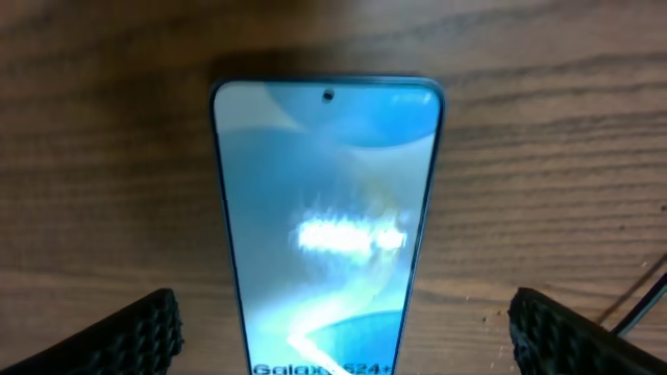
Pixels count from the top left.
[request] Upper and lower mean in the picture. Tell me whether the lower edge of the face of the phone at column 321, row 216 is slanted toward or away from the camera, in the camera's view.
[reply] away from the camera
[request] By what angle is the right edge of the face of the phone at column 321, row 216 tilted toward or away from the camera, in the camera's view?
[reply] away from the camera by 1 deg
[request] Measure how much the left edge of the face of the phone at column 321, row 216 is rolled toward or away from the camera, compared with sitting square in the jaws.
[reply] toward the camera by 3 deg
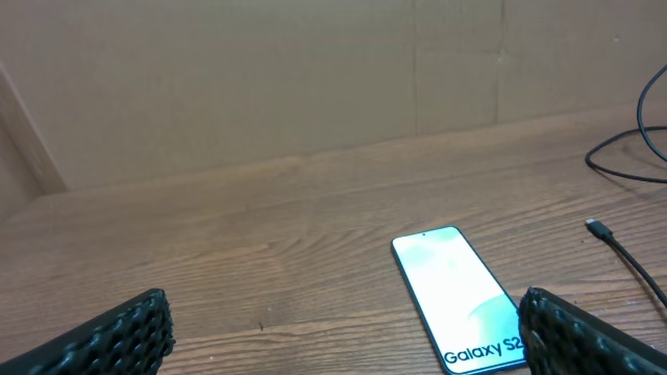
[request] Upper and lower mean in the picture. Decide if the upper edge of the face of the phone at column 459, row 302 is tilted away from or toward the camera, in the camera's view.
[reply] away from the camera
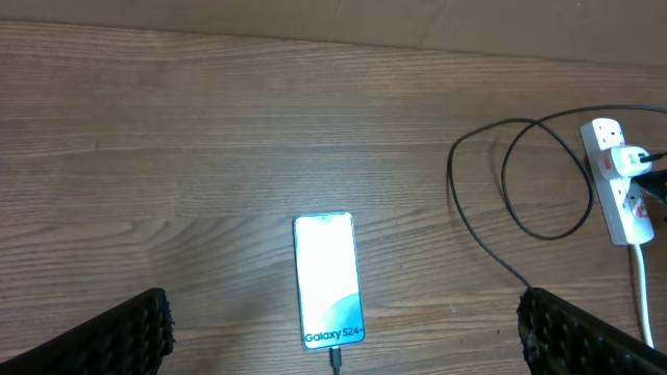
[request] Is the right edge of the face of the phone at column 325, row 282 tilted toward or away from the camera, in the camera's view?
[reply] away from the camera
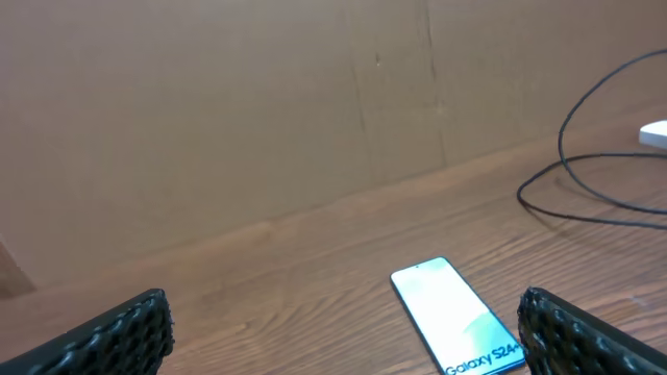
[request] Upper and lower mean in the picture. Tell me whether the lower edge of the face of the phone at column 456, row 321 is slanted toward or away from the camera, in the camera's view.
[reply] toward the camera
